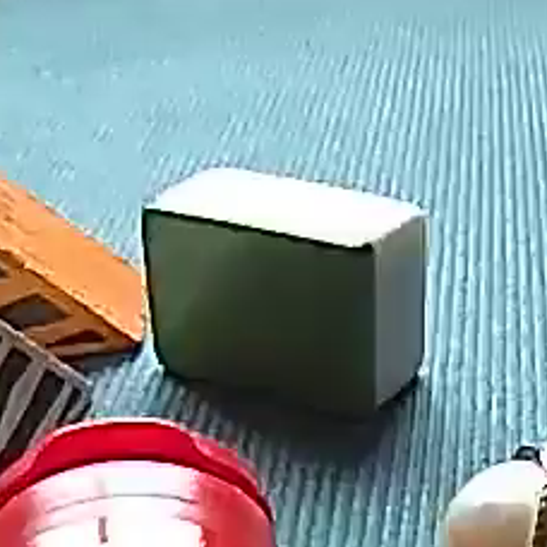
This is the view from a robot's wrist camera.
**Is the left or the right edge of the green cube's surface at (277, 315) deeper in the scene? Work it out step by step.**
Normal (right, down, forward): (-0.52, 0.36, -0.78)
Result: left

